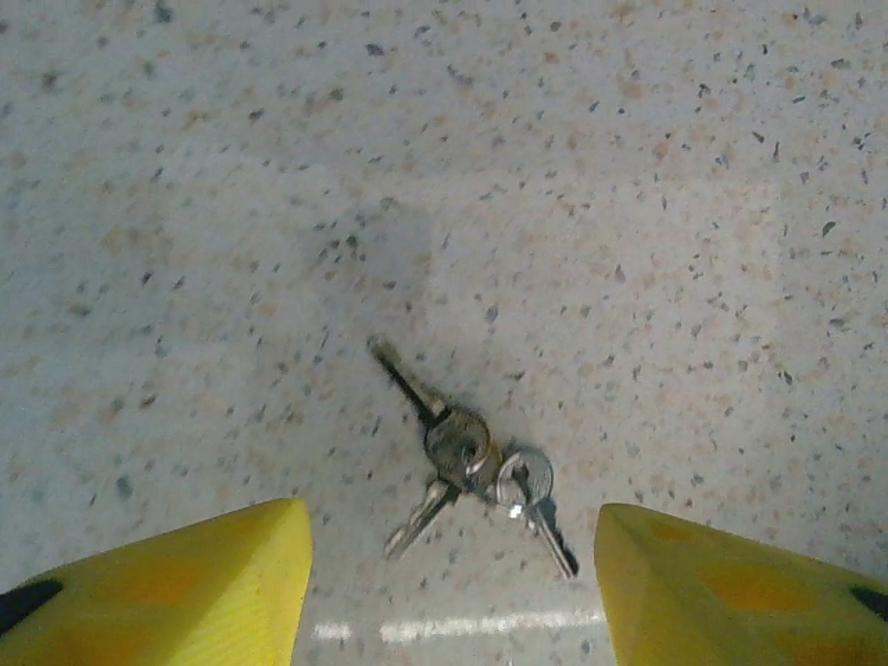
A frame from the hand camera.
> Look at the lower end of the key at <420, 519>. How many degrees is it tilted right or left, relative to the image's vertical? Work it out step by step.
Ends: lower <387, 559>; upper <451, 481>
Result: 40° left.
